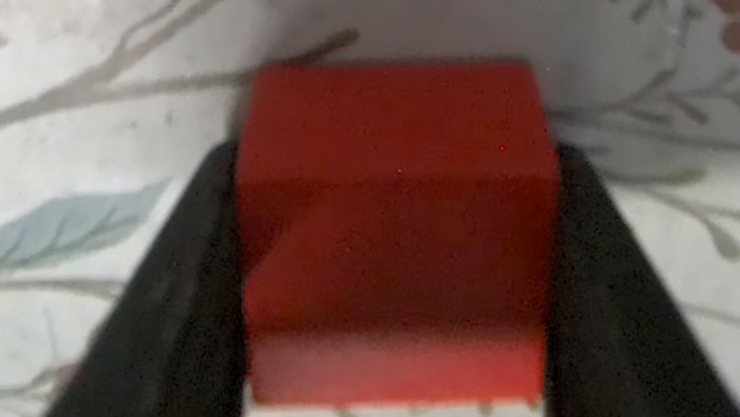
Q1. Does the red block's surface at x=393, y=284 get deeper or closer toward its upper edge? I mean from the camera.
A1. Closer

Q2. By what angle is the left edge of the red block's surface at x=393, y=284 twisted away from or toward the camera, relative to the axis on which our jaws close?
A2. Toward by 2°

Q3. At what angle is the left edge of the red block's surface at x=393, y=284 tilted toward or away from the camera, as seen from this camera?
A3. Toward by 4°

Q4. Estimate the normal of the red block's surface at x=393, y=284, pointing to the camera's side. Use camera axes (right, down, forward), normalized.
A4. (0.02, 0.65, -0.76)

